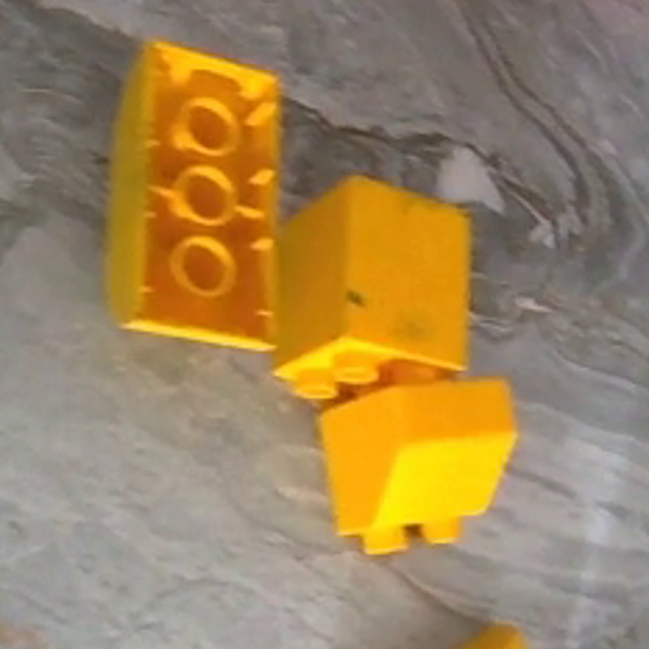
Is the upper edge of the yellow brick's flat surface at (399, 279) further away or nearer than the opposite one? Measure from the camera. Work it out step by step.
Normal (right, down, forward): [0.50, -0.26, -0.83]
Result: further away
